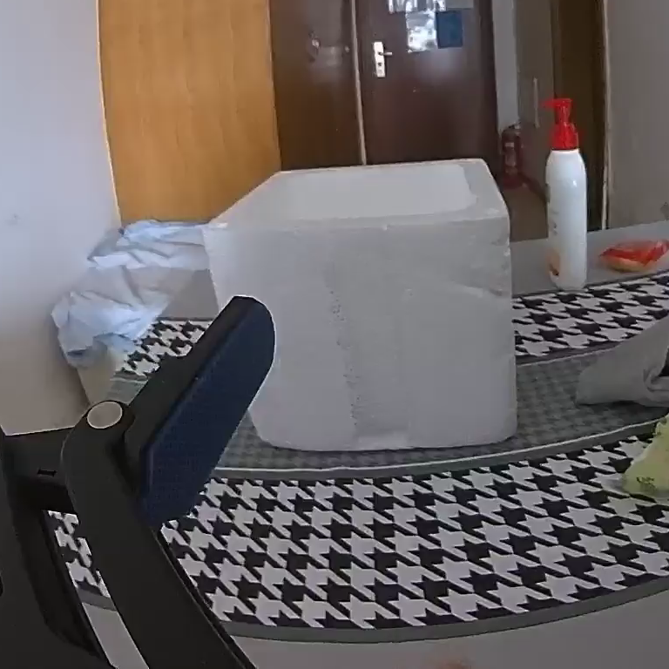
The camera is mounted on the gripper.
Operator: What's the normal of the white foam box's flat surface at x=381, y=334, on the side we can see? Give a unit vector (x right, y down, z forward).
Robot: x=-0.17, y=0.49, z=-0.86
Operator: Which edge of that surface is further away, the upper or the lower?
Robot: the lower edge
